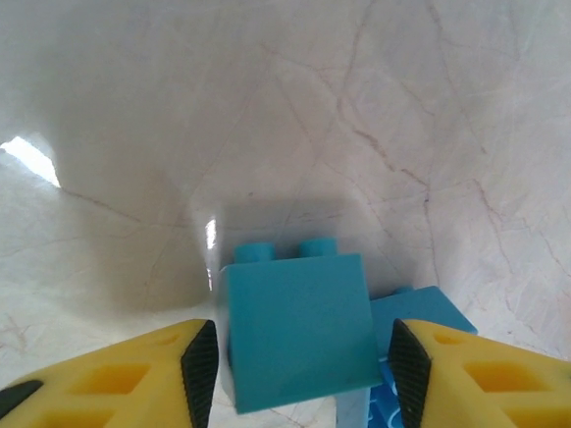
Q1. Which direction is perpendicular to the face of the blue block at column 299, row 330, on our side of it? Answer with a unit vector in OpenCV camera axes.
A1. (0.21, -0.28, -0.94)

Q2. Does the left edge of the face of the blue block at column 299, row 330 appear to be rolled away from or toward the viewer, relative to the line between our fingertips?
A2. toward the viewer

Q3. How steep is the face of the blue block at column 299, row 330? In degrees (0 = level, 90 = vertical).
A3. 48 degrees

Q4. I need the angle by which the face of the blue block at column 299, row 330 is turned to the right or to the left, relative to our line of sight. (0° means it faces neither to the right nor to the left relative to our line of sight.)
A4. to the right by 14 degrees

